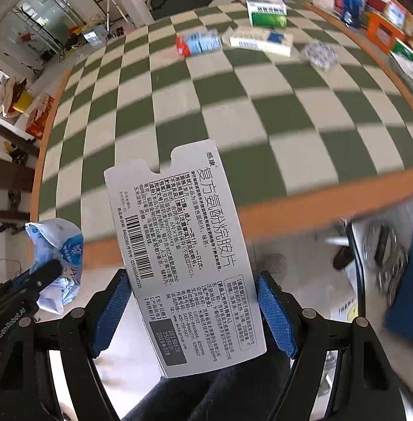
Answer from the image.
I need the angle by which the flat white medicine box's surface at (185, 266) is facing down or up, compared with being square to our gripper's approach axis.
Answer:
18 degrees up
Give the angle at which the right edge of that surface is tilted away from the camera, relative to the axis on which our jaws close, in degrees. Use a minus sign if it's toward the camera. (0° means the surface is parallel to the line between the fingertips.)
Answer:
2
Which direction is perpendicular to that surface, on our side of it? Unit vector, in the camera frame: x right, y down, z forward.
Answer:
(0.10, -0.12, -0.99)
